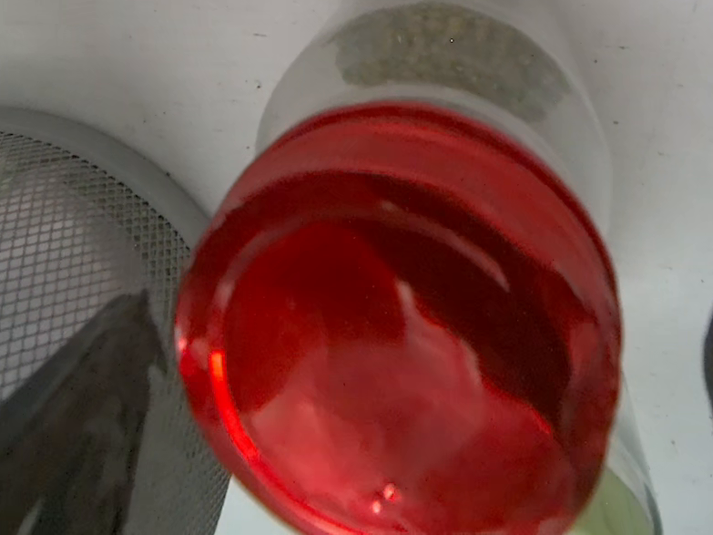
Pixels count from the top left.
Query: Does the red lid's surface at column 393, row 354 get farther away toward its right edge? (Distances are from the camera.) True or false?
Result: False
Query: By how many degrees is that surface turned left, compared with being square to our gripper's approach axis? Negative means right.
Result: 7
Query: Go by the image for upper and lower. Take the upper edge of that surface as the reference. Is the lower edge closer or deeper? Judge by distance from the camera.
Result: Deeper
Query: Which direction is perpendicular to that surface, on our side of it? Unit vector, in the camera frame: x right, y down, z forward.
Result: x=-0.21, y=0.56, z=-0.80
